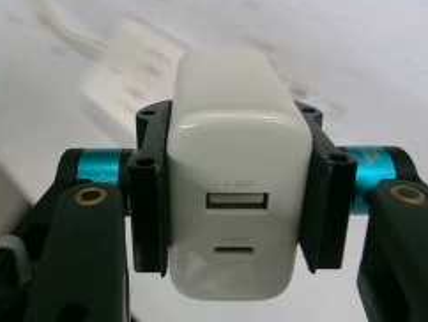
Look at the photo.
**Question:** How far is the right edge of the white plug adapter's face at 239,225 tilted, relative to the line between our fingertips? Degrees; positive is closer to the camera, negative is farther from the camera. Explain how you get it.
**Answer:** Normal (right, down, forward): (0.04, 0.46, -0.89)
Line between the fingertips: (1.00, 0.00, 0.08)
Result: 2

